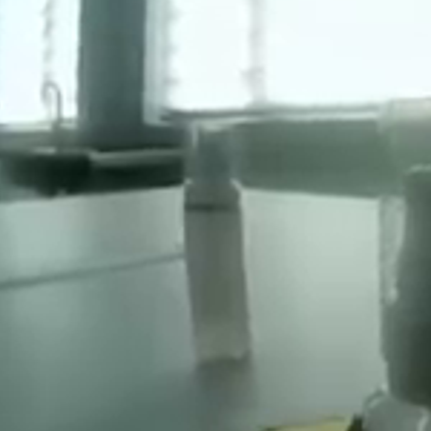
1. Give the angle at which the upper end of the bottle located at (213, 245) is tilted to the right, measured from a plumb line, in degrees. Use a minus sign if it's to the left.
1
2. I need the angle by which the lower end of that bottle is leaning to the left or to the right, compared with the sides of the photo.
3 deg to the right
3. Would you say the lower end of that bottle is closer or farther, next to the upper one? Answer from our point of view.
farther
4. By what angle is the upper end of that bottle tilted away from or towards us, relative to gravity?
2 deg towards us
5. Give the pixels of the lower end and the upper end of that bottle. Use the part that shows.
(223, 362) and (209, 127)
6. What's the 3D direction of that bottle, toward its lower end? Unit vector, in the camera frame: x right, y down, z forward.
x=0.04, y=0.98, z=0.17
